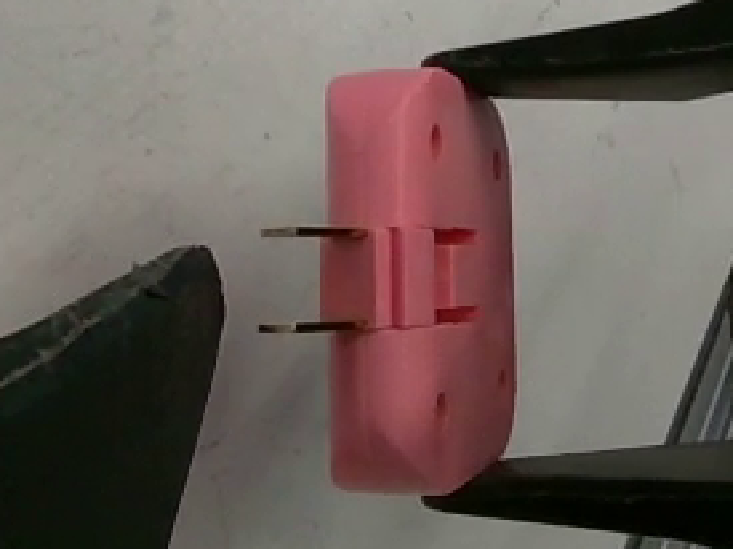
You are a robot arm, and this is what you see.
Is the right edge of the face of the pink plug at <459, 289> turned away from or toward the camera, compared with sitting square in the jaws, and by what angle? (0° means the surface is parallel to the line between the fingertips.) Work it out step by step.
Normal (right, down, forward): (0.89, -0.01, -0.46)
Line between the fingertips: (0.99, 0.01, -0.14)
Result: away from the camera by 71°

